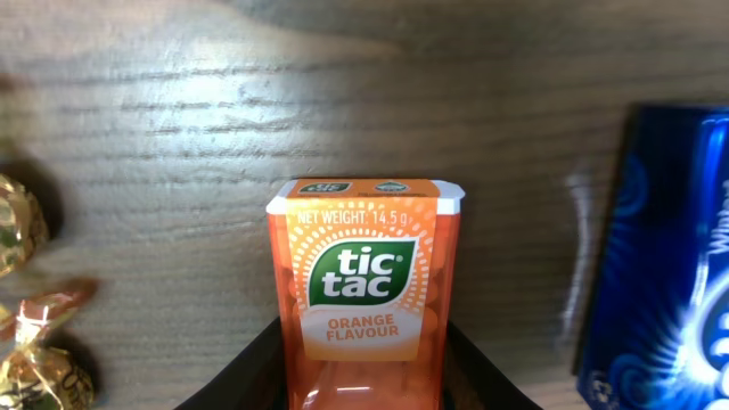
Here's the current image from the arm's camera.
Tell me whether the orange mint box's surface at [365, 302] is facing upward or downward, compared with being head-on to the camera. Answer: Downward.
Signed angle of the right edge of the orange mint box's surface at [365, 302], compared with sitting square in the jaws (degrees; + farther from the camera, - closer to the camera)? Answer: 5
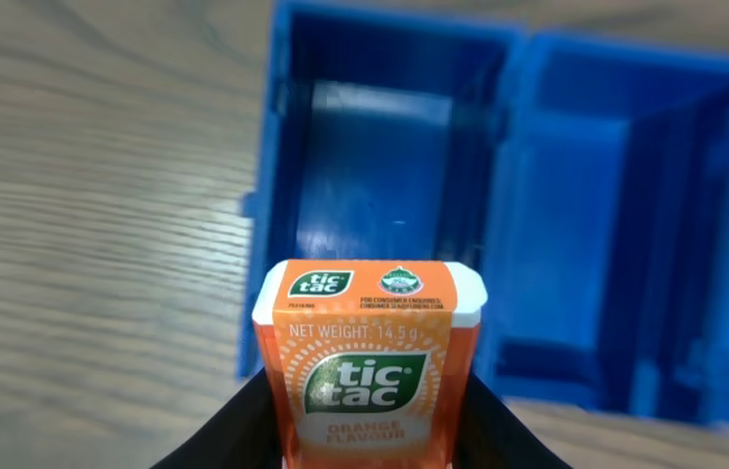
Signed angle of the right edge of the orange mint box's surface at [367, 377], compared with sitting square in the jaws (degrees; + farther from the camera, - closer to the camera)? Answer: 3
